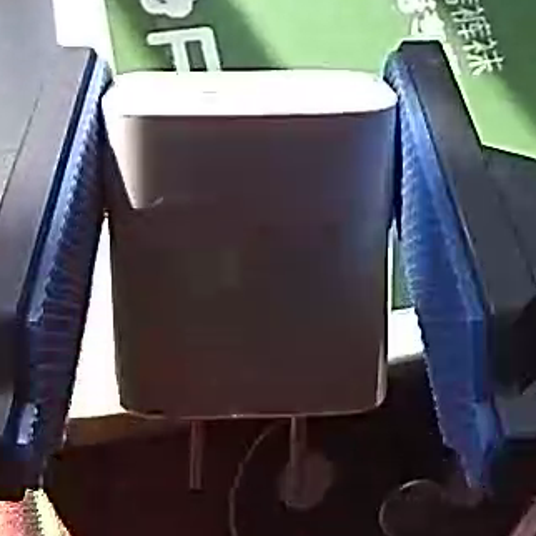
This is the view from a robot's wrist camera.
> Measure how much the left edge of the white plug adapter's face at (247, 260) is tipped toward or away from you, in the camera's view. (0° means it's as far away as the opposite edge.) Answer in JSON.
{"direction": "toward", "degrees": 1}
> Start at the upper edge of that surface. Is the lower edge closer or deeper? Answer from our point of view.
Deeper.
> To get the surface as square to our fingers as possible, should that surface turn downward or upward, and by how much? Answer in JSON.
{"turn": "down", "degrees": 16}
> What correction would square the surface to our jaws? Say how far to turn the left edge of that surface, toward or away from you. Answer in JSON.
{"turn": "toward", "degrees": 1}
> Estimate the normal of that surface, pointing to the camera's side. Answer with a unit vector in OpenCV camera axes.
(0.03, 0.42, -0.91)
